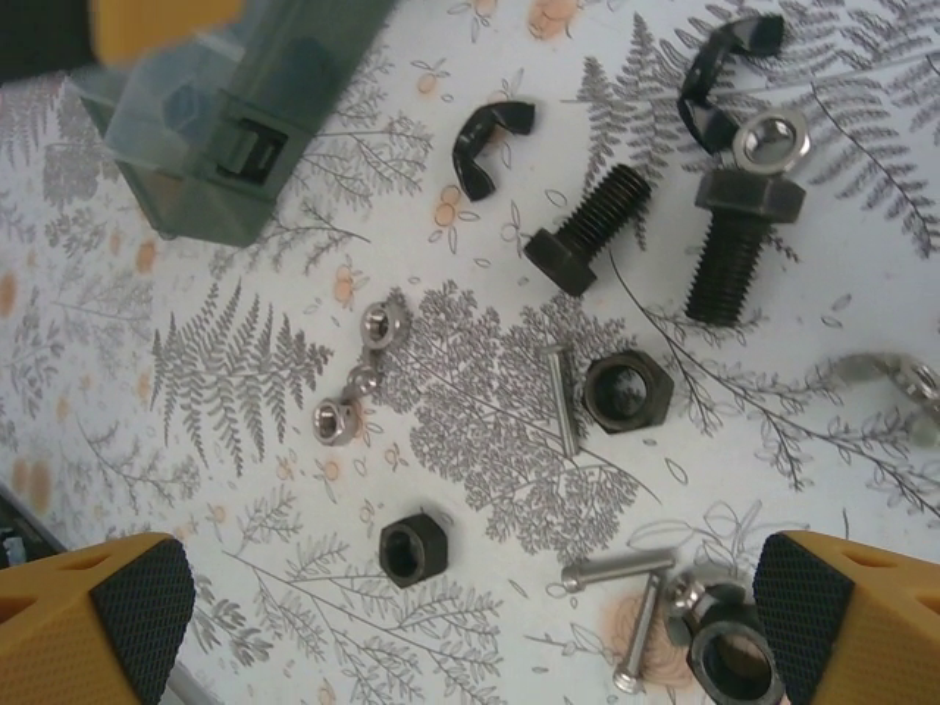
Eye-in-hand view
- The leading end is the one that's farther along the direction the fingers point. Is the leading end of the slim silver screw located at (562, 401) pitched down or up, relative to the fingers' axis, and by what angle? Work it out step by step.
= Ends: upper (551, 345); lower (573, 458)
Axis, lower to upper (right, down, forward): x=-0.18, y=-0.98, z=0.09
Fingers: x=0.00, y=-0.44, z=0.90
Result: up by 58 degrees
